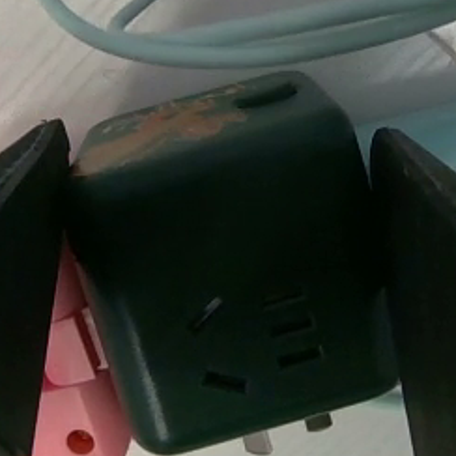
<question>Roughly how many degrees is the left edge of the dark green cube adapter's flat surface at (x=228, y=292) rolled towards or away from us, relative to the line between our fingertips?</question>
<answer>4° towards us</answer>
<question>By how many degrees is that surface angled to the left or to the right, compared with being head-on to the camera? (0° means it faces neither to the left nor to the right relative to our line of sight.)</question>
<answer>4° to the right</answer>
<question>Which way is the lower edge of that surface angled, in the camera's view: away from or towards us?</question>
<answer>away from us</answer>
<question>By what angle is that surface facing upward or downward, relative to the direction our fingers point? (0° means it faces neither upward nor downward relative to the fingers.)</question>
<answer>43° upward</answer>
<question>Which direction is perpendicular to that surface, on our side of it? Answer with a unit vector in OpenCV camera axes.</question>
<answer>[0.07, 0.35, -0.93]</answer>
